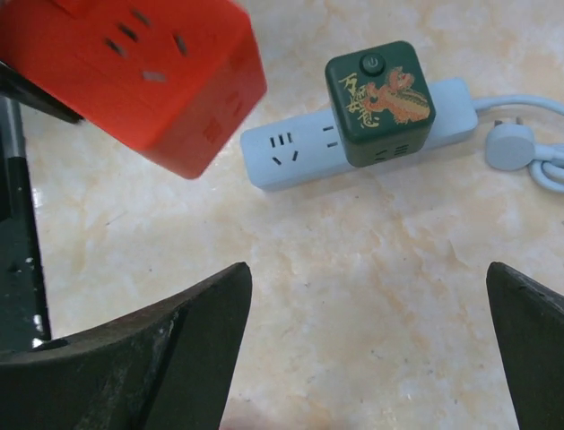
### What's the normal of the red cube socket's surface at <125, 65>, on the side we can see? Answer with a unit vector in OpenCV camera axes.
(-0.04, -0.06, -1.00)

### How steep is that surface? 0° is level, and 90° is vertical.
11 degrees

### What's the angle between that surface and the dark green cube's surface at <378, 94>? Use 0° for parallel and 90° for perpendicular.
11 degrees

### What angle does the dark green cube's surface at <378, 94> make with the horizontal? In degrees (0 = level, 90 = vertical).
0 degrees

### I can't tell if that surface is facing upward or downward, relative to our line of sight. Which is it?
Upward

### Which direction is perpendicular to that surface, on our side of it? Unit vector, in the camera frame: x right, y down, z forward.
(-0.21, -0.15, -0.97)

